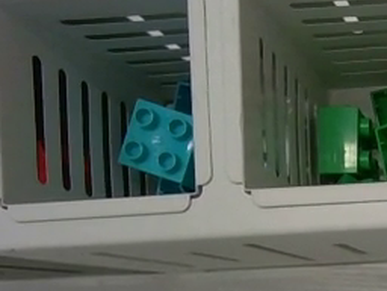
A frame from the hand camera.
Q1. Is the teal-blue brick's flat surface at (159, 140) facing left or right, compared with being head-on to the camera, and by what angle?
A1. left by 26 degrees

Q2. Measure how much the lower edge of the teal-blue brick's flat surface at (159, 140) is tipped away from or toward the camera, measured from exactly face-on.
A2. toward by 11 degrees

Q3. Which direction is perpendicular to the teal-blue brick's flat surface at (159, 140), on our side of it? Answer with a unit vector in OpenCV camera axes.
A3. x=-0.38, y=-0.17, z=-0.91

